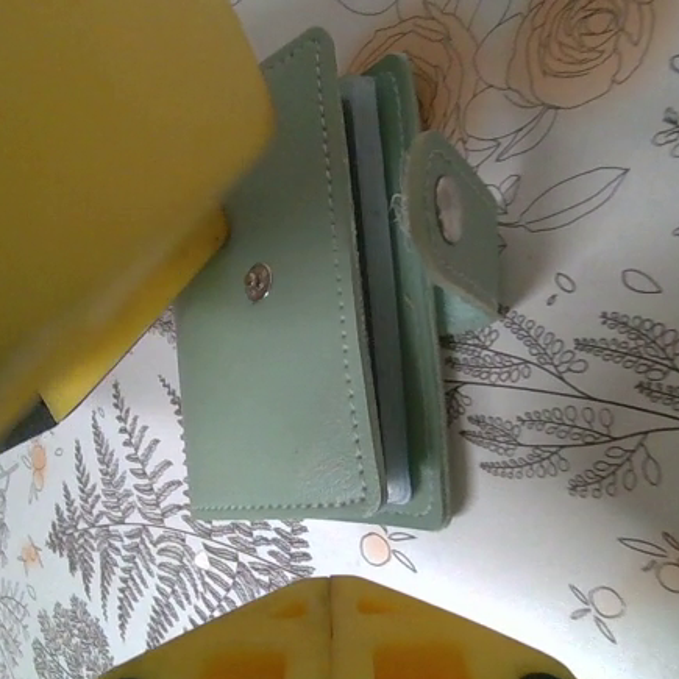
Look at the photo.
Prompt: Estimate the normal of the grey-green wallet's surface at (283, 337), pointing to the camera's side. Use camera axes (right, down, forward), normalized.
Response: (-0.66, -0.02, -0.75)

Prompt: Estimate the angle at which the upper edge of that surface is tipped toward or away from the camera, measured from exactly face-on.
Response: 2° away

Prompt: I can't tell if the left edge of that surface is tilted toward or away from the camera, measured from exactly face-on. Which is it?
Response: Away

